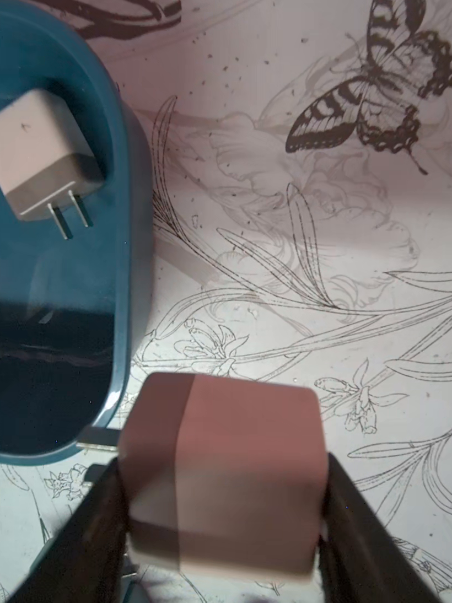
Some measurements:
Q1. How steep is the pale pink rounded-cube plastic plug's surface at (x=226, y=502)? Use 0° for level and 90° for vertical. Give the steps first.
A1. Normal (right, down, forward): [-0.10, 0.33, -0.94]
Up: [-0.12, 0.25, -0.96]
Result: 5 degrees.

